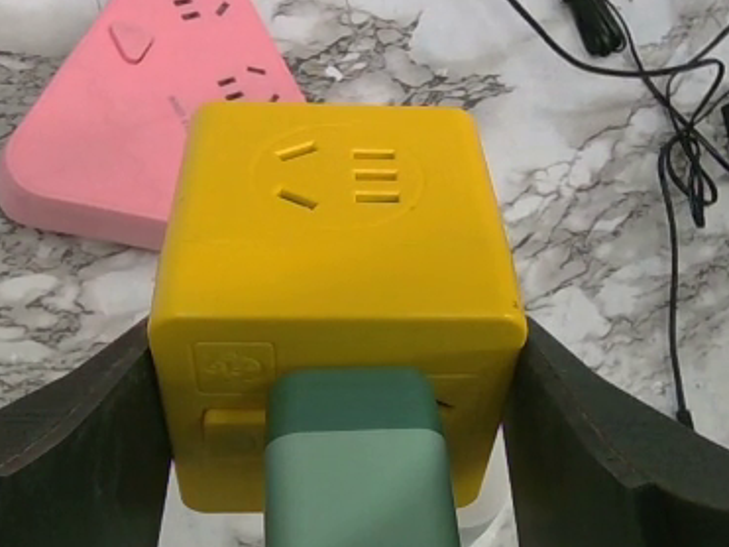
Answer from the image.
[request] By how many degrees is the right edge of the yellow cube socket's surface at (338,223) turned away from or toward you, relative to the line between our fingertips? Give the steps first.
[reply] Normal (right, down, forward): (0.06, -0.68, -0.73)
Line between the fingertips: (1.00, 0.00, -0.02)
Result: 4 degrees away from me
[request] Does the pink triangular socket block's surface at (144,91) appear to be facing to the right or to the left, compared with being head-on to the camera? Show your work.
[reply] Normal (right, down, forward): (0.48, -0.25, -0.84)
Result: to the right
